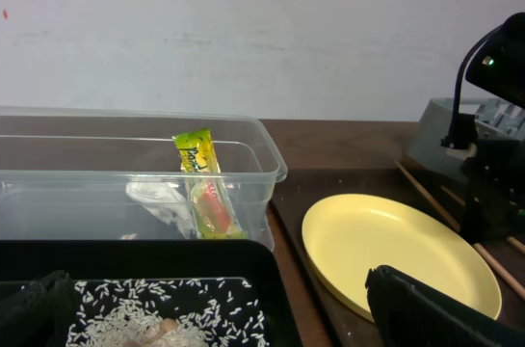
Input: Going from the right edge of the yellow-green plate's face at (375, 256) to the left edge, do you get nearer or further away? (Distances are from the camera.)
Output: nearer
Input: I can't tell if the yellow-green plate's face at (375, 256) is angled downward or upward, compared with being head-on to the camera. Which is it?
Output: up
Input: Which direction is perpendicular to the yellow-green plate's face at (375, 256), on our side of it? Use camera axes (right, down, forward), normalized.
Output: [0.17, -0.83, -0.53]
